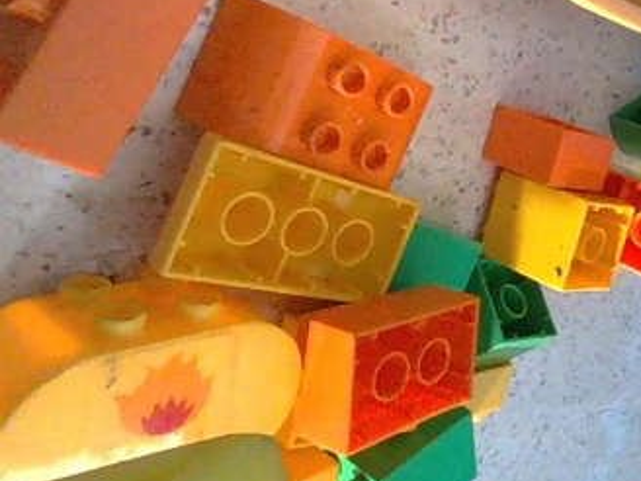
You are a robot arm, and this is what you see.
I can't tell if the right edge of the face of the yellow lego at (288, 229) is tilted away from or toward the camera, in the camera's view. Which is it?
away
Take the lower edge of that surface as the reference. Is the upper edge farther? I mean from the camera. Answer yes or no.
no
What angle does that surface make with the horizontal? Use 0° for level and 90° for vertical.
1 degree
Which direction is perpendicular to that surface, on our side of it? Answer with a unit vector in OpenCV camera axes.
(0.56, 0.35, -0.75)
